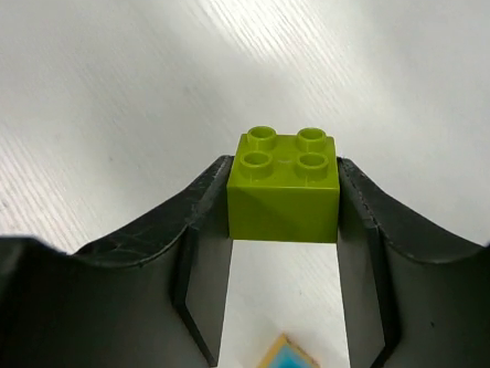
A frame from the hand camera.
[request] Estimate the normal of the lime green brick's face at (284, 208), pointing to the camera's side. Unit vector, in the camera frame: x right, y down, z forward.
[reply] [-0.13, 0.56, -0.82]
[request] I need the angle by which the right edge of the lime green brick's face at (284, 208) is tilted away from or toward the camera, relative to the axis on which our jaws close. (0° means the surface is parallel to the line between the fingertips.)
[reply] toward the camera by 2°
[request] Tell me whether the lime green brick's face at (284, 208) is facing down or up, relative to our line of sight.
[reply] down
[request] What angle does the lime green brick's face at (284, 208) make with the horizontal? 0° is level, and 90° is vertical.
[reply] 36°
